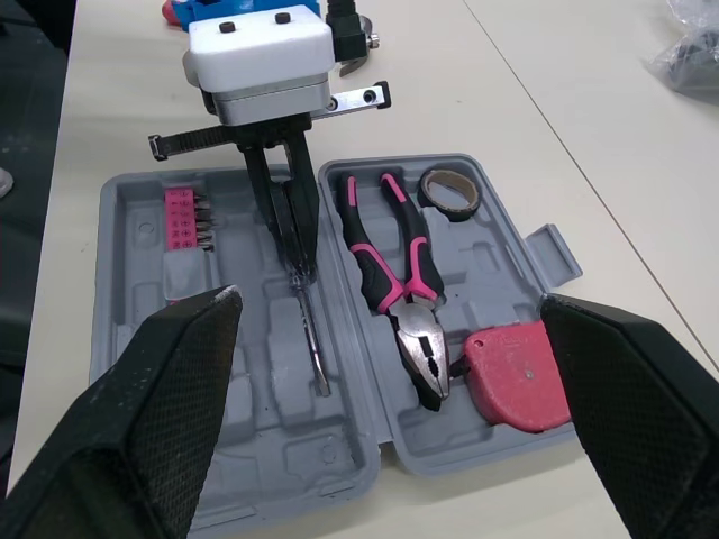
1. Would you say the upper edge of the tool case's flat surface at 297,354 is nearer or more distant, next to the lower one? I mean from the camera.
more distant
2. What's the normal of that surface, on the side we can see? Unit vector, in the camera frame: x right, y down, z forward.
(0.18, -0.56, -0.81)
